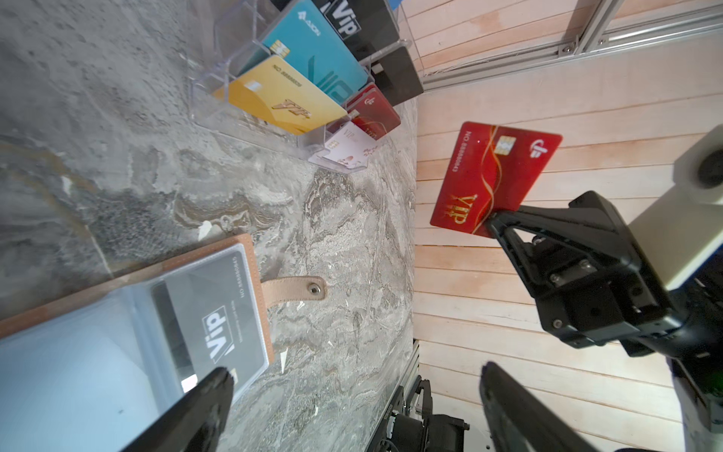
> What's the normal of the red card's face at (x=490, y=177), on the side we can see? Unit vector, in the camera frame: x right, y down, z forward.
(-0.24, 0.70, -0.67)
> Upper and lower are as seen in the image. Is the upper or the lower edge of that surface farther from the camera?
lower
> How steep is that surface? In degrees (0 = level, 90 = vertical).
86 degrees
